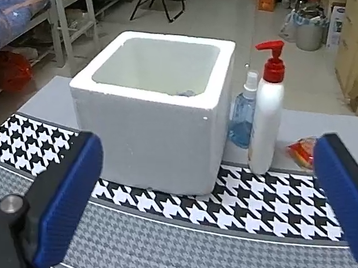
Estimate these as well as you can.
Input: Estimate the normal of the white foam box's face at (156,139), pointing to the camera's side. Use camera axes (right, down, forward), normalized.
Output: [-0.25, 0.65, -0.72]
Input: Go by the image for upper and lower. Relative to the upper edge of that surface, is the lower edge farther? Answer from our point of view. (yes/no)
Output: yes
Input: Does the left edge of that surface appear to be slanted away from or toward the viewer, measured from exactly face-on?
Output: away
